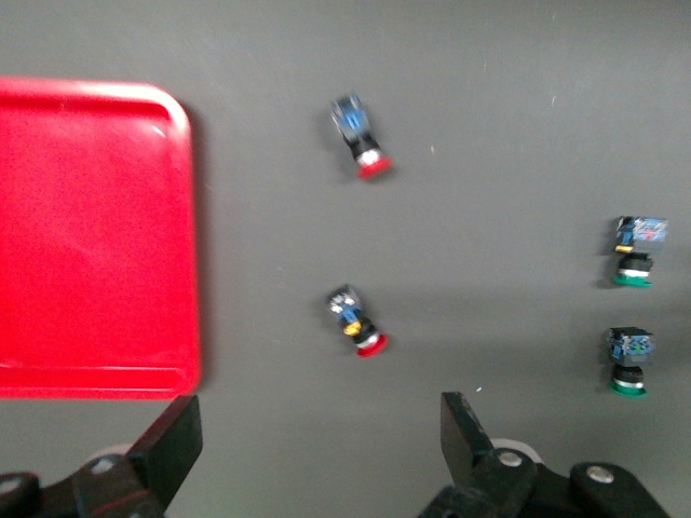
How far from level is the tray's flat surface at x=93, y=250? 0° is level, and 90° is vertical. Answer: 0 deg
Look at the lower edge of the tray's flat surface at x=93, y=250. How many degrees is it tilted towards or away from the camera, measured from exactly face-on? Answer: 11 deg away from the camera
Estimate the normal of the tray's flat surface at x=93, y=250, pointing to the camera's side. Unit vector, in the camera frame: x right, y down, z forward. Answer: (0.03, 0.18, -0.98)
